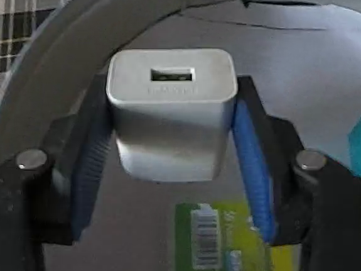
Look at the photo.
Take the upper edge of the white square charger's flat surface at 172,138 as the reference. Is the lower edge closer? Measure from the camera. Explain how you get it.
Normal (right, down, forward): (-0.01, 0.76, -0.65)
Result: no
